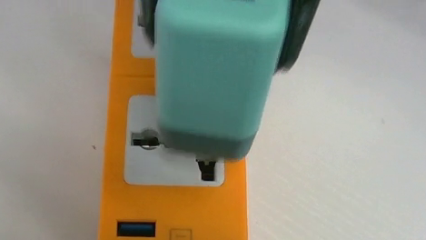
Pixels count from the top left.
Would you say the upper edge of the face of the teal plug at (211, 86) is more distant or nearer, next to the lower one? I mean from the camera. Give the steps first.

Normal (right, down, forward): [-0.10, 0.70, -0.71]
Result: Nearer

